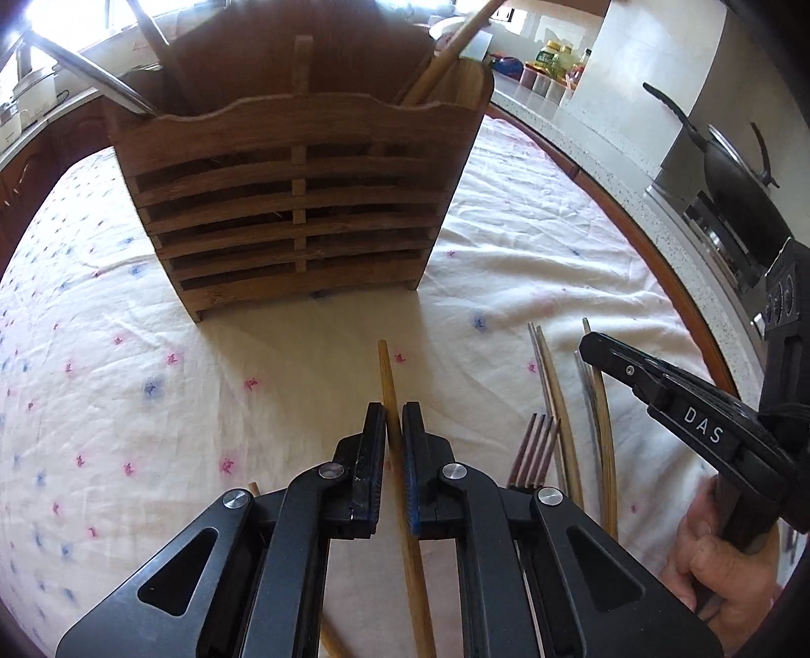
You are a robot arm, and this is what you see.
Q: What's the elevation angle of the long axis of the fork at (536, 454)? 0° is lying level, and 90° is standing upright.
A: 2°
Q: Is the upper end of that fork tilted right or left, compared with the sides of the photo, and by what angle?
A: 20° right
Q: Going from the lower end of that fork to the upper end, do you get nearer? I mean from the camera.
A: no
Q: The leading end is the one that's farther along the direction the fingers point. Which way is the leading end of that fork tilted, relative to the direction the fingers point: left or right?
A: right
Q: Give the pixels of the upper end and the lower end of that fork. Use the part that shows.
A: (549, 414) and (520, 492)
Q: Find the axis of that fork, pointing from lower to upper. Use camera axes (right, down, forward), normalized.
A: x=0.49, y=-0.68, z=0.54
